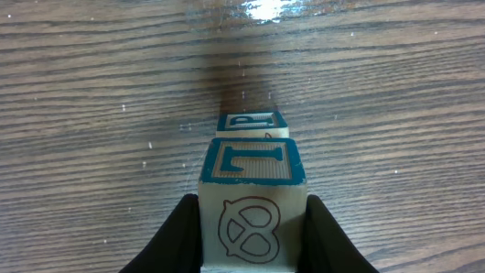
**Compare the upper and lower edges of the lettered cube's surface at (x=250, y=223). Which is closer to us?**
the upper edge

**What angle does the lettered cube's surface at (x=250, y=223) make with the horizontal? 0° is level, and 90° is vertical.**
4 degrees

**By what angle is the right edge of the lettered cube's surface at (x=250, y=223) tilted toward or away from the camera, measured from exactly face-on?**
0 degrees

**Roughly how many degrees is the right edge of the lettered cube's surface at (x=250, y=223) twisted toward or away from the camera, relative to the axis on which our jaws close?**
2 degrees toward the camera

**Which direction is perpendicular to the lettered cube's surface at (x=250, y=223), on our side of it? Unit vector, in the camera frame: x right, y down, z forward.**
(-0.03, 0.26, -0.97)

